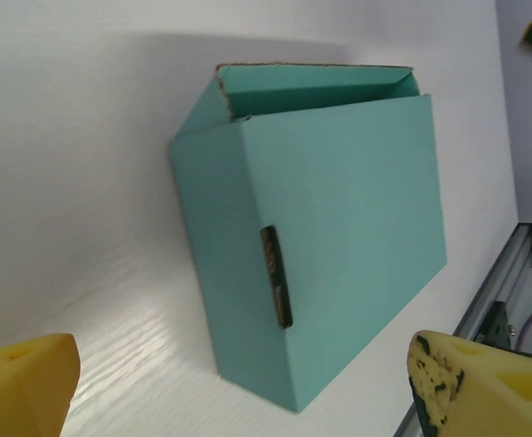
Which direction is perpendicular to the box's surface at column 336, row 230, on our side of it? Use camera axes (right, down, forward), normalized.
[0.70, -0.01, -0.71]
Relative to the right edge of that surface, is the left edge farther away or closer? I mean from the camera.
Closer.
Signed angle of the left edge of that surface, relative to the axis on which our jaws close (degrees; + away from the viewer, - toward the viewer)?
-41
